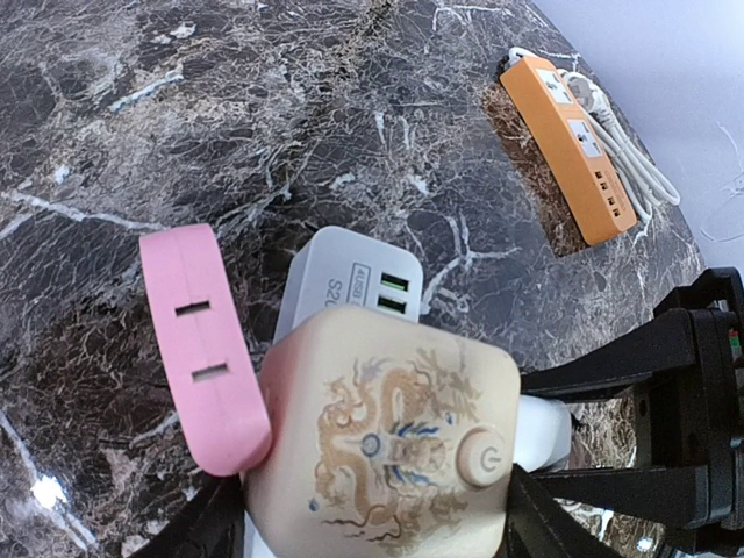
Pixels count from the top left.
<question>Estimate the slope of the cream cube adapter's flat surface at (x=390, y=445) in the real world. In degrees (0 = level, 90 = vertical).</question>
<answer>3 degrees</answer>
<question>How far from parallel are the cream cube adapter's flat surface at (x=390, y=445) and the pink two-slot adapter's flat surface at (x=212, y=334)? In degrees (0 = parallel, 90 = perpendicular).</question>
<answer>3 degrees</answer>
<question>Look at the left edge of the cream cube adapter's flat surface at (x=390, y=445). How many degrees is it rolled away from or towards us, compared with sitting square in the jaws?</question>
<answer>23 degrees towards</answer>
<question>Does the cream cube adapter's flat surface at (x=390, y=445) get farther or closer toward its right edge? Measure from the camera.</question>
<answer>Farther</answer>
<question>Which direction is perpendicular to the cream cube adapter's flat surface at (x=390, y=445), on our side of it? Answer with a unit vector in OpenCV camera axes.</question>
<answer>[0.39, -0.31, -0.87]</answer>
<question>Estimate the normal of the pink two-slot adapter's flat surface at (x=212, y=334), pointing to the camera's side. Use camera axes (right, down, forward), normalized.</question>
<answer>[0.37, -0.35, -0.86]</answer>
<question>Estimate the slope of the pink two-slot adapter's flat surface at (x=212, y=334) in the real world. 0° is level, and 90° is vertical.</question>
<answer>6 degrees</answer>
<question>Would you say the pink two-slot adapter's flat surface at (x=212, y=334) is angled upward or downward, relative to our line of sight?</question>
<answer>Up</answer>
